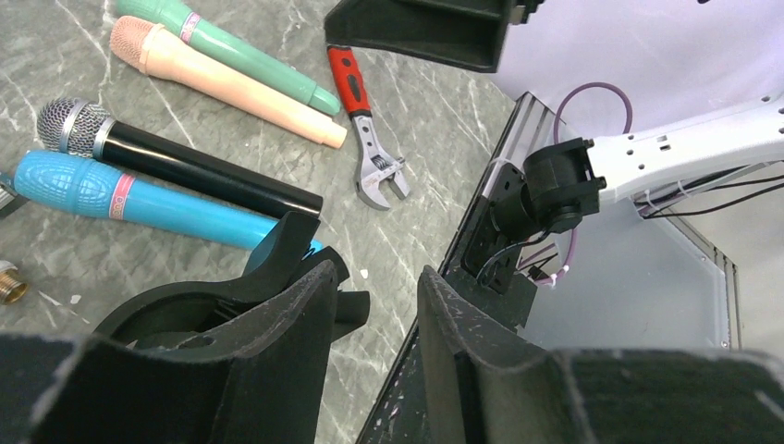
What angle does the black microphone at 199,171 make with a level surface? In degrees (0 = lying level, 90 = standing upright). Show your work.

Ends: left 38,115; right 319,212
Axis, right to left (right, down, forward): x=-0.86, y=-0.31, z=-0.41
Up: x=0.45, y=-0.38, z=-0.81
Result: 3°

